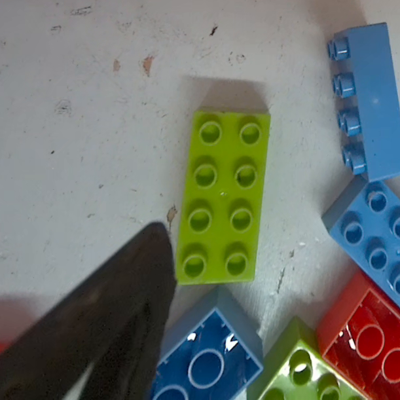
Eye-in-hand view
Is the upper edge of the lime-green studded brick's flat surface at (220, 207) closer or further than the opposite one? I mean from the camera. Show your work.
Normal (right, down, forward): [-0.06, 0.25, -0.97]
Result: closer
